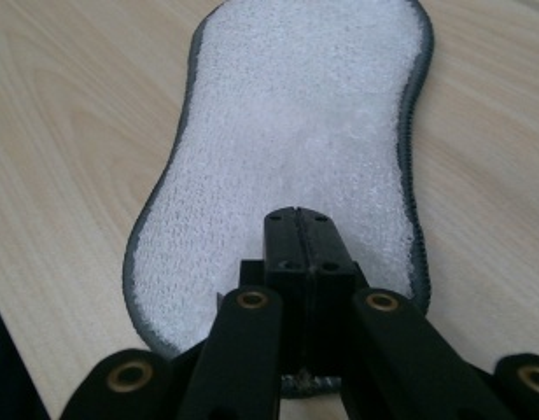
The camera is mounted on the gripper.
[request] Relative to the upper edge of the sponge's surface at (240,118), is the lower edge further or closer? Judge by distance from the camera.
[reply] Closer.
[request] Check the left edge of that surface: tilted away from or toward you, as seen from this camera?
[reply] Away.
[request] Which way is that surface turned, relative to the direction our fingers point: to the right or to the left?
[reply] Left.
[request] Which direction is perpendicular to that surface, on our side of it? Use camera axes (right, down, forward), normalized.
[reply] x=-0.14, y=-0.38, z=-0.92
